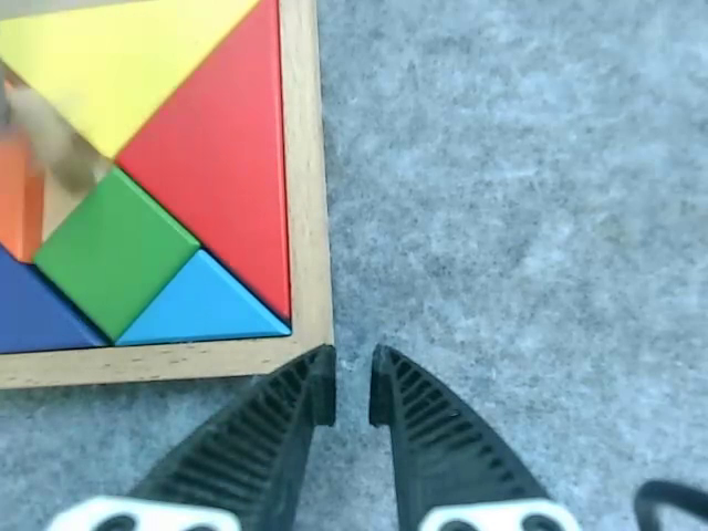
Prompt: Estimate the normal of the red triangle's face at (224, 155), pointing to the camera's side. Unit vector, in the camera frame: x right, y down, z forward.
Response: (-0.12, -0.13, -0.98)

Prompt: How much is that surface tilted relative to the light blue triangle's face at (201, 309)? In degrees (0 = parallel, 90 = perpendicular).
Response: 4 degrees.

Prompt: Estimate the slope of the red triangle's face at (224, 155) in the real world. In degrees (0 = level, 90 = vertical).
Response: 0 degrees.

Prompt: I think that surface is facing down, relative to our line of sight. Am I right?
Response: No.

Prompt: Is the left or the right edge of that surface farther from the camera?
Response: Left.

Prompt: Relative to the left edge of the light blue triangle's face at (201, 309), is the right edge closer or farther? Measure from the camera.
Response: Closer.

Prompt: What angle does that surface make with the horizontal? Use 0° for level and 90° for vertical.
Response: 4 degrees.

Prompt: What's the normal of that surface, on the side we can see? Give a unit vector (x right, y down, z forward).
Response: (-0.10, -0.06, -0.99)

